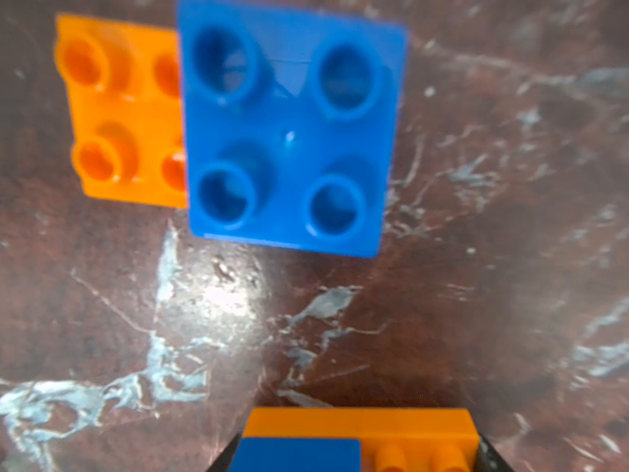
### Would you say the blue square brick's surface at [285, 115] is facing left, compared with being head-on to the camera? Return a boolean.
True

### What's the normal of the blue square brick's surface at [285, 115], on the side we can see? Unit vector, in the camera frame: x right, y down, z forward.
(-0.13, 0.26, -0.96)

